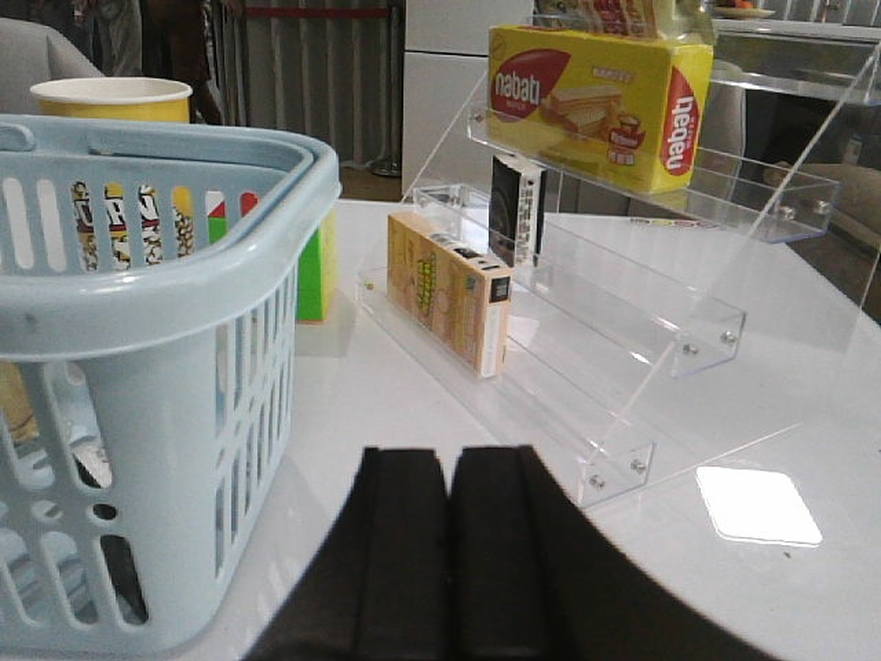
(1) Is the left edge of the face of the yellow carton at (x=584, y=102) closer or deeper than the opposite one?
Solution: Deeper
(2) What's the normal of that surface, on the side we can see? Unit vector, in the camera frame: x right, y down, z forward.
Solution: [-0.86, 0.23, -0.46]
